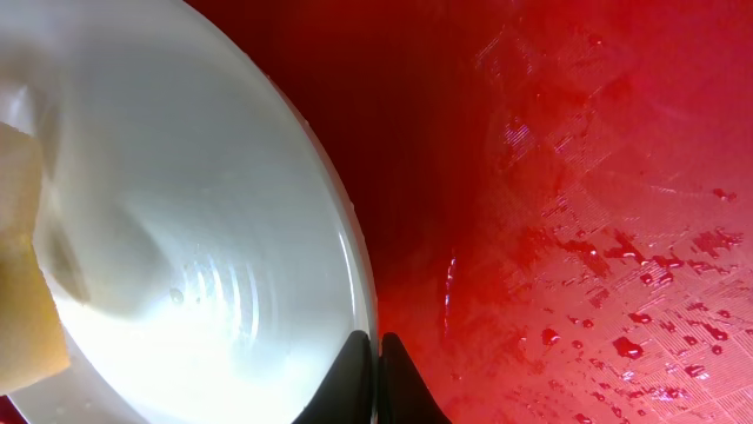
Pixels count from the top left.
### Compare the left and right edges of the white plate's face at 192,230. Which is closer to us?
Right

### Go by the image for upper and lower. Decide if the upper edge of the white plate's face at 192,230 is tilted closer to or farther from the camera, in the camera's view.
Closer

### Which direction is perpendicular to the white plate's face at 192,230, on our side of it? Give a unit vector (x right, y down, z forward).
[-0.33, 0.25, -0.91]

